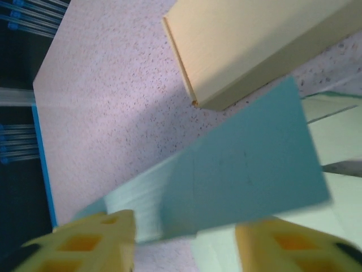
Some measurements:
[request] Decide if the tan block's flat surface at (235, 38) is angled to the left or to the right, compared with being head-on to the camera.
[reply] Left
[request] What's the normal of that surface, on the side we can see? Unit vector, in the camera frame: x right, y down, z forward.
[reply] [-0.69, 0.10, -0.71]
